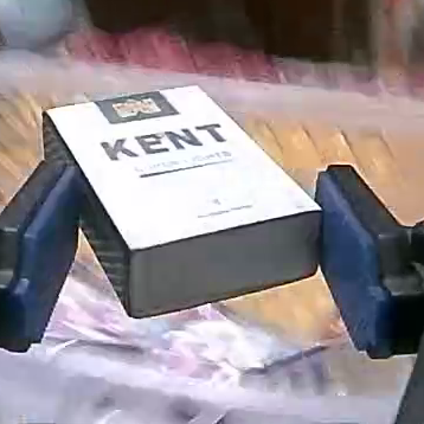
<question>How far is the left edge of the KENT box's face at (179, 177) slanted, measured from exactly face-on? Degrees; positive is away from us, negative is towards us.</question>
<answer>4</answer>
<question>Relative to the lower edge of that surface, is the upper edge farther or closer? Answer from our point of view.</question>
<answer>Farther.</answer>
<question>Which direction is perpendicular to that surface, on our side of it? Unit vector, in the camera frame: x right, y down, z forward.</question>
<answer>[-0.03, -0.73, -0.68]</answer>
